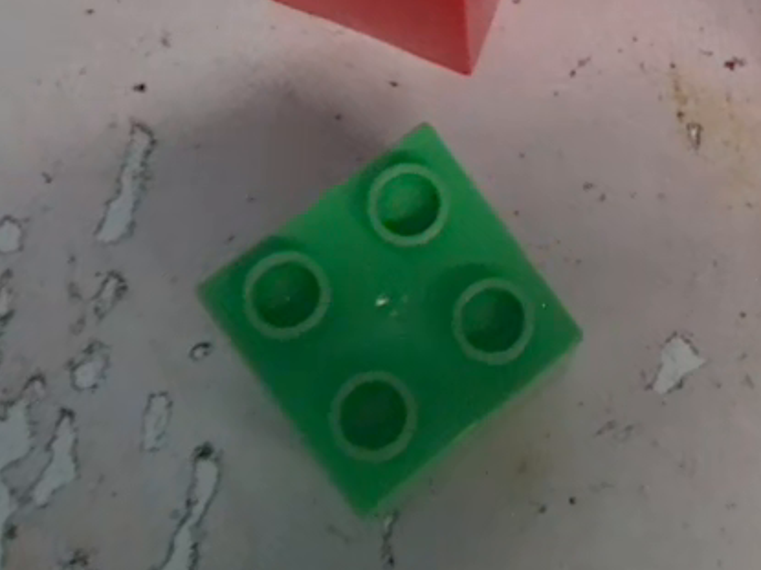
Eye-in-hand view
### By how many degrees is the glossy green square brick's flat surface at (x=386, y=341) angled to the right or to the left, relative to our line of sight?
4 deg left.

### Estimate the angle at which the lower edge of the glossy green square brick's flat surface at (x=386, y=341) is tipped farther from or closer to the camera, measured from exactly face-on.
5 deg closer.

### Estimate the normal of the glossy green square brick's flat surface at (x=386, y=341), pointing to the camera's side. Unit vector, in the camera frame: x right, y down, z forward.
[-0.08, -0.13, -0.99]

